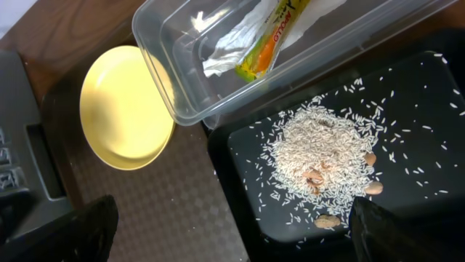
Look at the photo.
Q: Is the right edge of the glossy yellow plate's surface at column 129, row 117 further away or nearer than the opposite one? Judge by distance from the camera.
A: Nearer.
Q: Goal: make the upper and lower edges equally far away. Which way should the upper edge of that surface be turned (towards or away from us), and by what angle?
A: Turn it 1 degree away from us.
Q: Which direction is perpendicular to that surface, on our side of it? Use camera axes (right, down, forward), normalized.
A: (-0.34, 0.06, -0.94)
